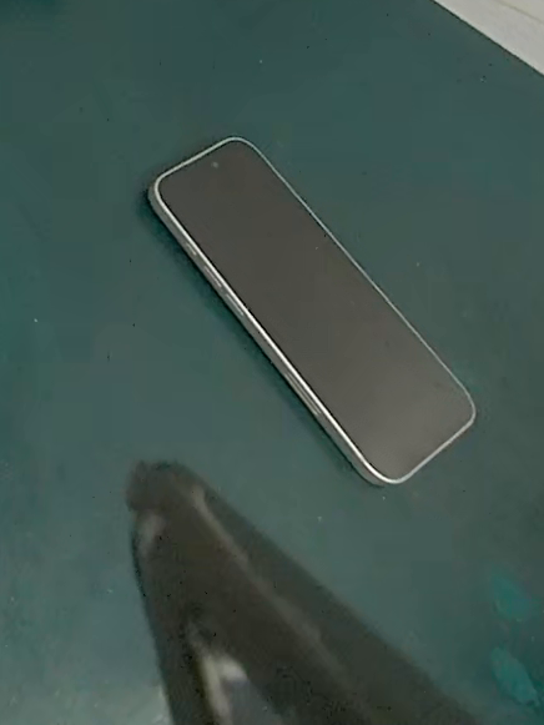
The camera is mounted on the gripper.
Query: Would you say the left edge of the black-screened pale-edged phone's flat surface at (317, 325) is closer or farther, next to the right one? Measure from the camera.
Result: Closer
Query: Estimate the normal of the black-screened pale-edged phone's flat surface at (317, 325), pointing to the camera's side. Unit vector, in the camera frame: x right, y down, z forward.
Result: [0.56, -0.34, -0.75]
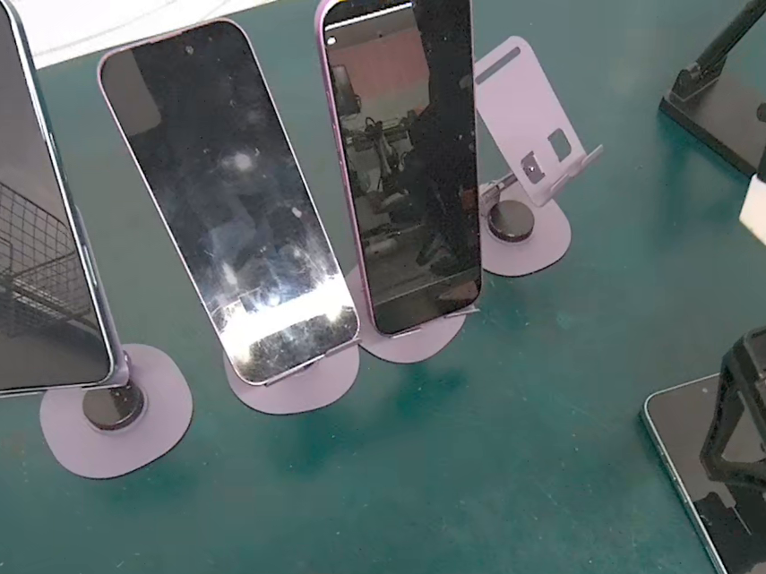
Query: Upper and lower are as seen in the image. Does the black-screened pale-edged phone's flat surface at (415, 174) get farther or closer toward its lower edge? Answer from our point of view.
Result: Farther
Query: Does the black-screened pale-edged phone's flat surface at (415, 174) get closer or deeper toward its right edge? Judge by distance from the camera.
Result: Deeper
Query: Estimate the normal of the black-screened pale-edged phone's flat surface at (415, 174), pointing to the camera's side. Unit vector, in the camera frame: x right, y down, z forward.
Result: [0.36, 0.37, -0.86]
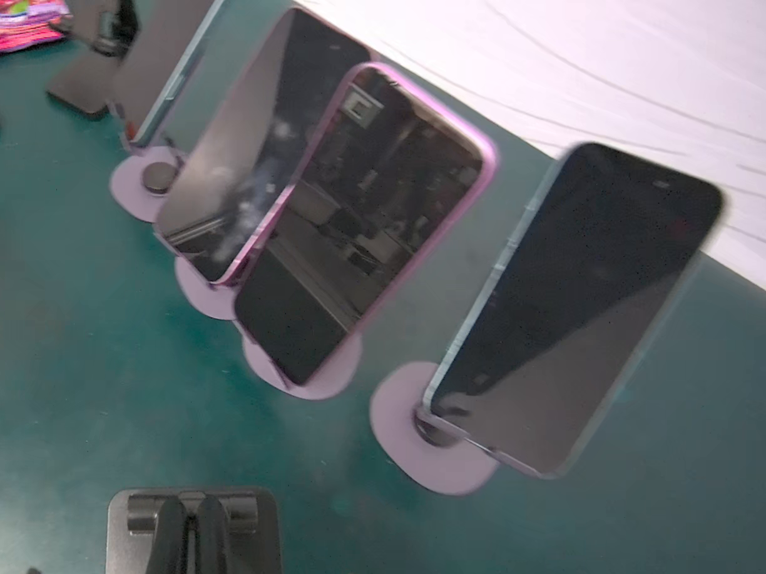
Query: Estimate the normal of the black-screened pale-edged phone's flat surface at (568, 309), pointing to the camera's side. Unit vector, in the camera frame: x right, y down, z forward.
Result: [0.15, -0.13, -0.98]
